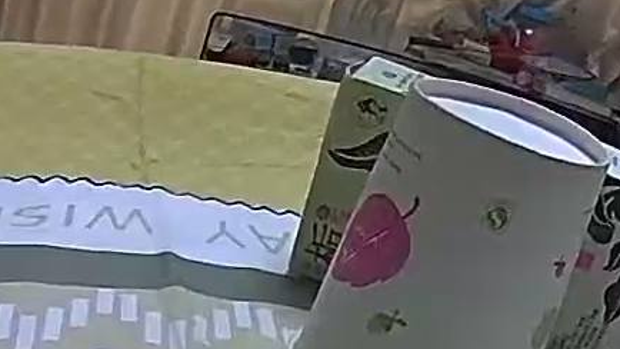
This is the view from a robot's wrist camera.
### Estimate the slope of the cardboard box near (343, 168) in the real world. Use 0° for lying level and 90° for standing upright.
86°

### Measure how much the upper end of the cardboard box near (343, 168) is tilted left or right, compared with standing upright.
1° right

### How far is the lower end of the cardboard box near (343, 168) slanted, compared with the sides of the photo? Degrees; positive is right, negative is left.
-19

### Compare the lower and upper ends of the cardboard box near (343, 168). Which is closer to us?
upper

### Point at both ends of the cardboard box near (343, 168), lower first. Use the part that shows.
(304, 280) and (383, 57)

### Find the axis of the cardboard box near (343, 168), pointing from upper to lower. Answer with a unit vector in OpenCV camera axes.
(-0.29, 0.91, 0.29)

